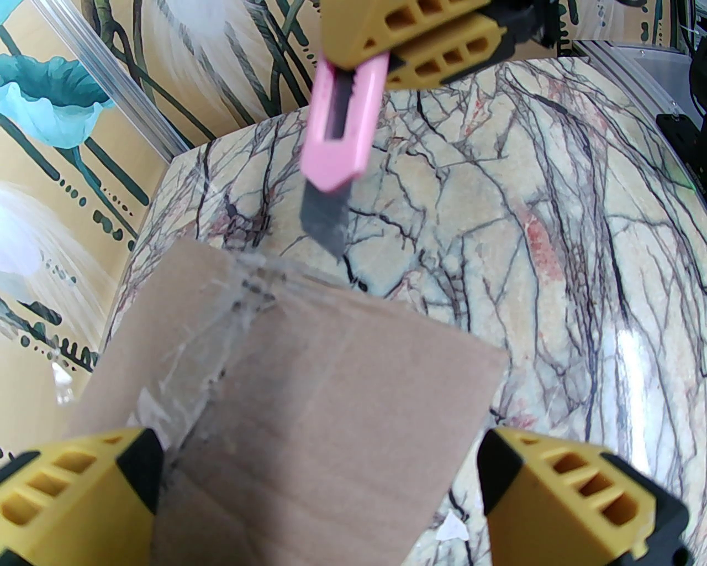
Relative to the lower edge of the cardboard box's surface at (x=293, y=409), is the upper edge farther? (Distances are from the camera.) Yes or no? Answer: Yes.
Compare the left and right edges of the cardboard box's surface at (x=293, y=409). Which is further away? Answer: Left.
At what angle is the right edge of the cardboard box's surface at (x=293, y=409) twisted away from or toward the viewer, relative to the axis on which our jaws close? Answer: Toward by 21°.
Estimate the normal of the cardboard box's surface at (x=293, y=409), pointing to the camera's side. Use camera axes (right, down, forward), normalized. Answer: [-0.24, -0.48, -0.85]
